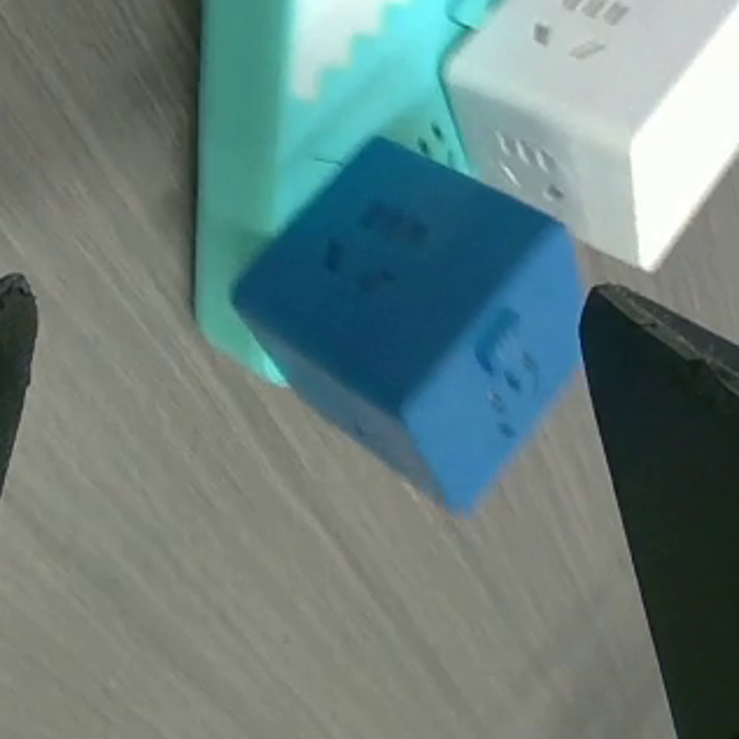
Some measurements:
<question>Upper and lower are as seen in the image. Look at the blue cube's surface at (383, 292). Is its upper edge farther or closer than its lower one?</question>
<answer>farther</answer>
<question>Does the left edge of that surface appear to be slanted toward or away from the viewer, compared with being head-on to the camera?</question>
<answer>away from the viewer</answer>
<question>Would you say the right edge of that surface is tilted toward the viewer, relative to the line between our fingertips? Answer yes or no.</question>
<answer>yes</answer>
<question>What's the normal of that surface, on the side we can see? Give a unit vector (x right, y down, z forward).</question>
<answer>[-0.29, -0.41, -0.86]</answer>
